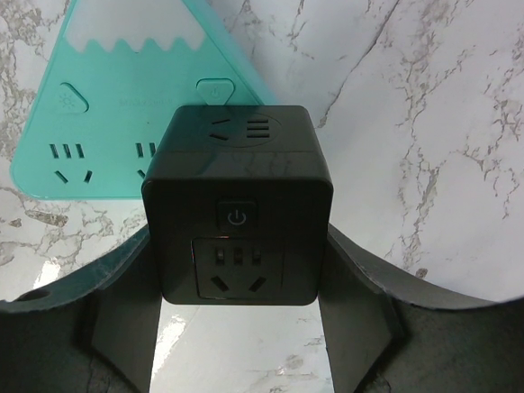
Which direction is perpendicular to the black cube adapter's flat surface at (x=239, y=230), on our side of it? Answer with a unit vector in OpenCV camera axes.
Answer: (0.03, 0.57, -0.82)
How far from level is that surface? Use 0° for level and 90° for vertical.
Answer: 13°.
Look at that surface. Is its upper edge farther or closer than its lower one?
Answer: Closer.
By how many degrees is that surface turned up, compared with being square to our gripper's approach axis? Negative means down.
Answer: 18
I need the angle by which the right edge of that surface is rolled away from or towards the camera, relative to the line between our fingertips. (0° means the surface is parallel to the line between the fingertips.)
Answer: 1° towards the camera.
